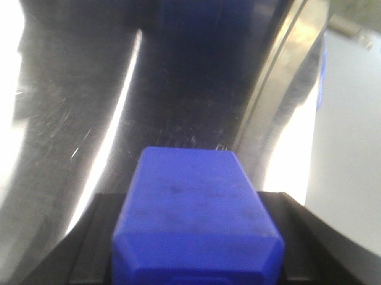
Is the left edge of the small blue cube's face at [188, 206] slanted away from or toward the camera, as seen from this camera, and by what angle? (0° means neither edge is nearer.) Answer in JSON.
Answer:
{"direction": "toward", "degrees": 4}
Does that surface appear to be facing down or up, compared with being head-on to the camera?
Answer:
Up
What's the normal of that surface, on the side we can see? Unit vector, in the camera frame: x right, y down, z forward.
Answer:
[0.05, -0.91, -0.40]
